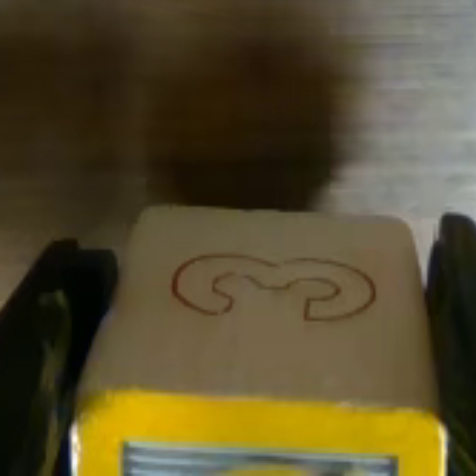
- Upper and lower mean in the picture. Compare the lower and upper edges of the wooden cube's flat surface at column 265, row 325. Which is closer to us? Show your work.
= Normal (right, down, forward): [0.00, -0.80, -0.60]
Result: The lower edge.
